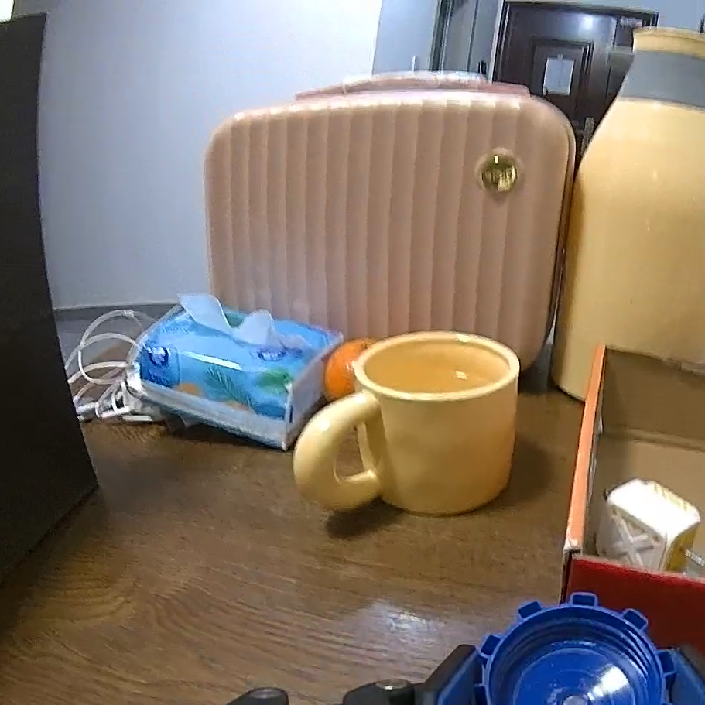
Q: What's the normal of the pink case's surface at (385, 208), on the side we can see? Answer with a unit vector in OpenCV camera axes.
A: (-0.35, 0.36, -0.86)
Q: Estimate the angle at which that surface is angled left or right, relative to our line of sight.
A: left by 19°
